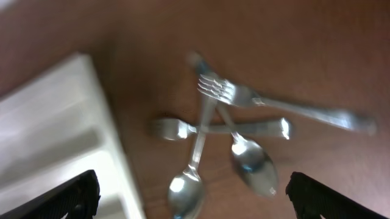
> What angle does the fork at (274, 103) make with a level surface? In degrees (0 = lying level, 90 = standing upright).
0°
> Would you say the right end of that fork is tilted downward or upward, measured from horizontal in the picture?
downward
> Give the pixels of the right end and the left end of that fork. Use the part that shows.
(377, 128) and (197, 85)
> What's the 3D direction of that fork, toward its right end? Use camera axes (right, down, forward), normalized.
x=0.94, y=0.25, z=-0.22
